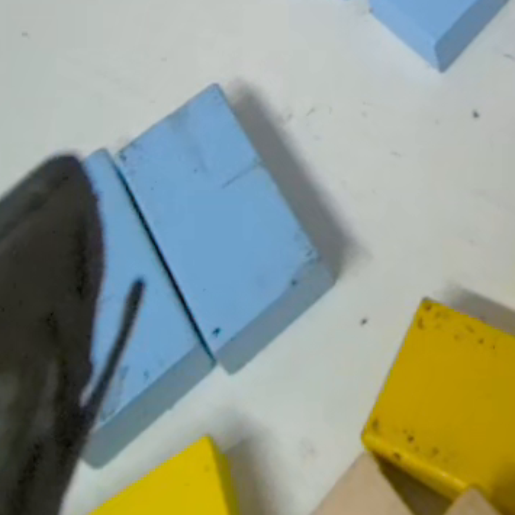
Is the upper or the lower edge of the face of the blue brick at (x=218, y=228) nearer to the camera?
The lower edge
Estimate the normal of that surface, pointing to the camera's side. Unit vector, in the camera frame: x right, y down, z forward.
[-0.27, -0.39, -0.88]
